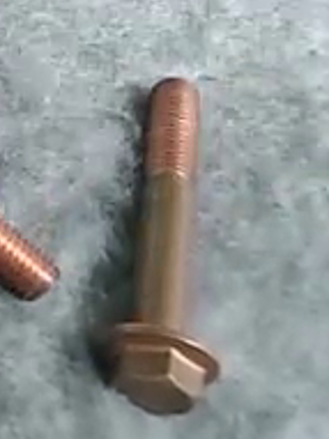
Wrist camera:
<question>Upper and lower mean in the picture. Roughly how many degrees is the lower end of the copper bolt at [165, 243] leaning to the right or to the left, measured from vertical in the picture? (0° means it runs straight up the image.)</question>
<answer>To the left by 4 degrees.</answer>
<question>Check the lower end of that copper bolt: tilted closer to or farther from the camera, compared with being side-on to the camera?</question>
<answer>Closer to the camera.</answer>
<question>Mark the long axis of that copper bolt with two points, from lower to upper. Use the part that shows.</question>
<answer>[154, 412] and [175, 79]</answer>
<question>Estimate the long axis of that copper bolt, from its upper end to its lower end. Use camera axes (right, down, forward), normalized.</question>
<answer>x=-0.07, y=0.79, z=-0.62</answer>
